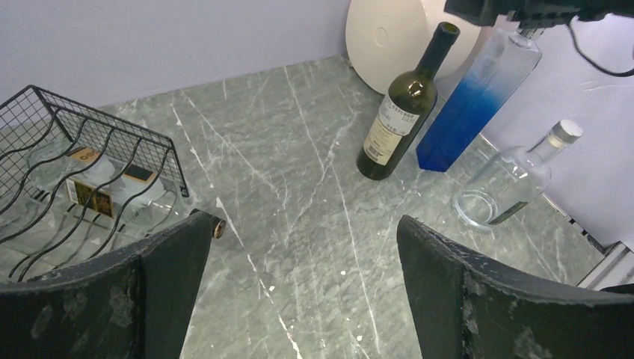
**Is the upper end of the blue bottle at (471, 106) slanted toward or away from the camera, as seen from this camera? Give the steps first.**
Ends: upper (529, 30); lower (423, 169)
Axis, lower to upper (right, down, forward): (0.19, -0.57, -0.80)
Result: Toward

